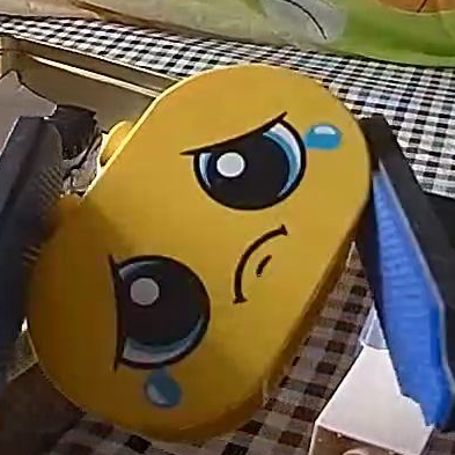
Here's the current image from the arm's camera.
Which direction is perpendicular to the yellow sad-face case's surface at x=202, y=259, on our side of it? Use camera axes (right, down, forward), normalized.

[-0.03, -0.32, -0.95]

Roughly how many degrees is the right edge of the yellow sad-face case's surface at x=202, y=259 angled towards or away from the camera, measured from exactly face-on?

4° towards

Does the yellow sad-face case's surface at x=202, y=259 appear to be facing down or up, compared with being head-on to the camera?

up

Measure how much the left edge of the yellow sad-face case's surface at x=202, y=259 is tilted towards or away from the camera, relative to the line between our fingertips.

4° away

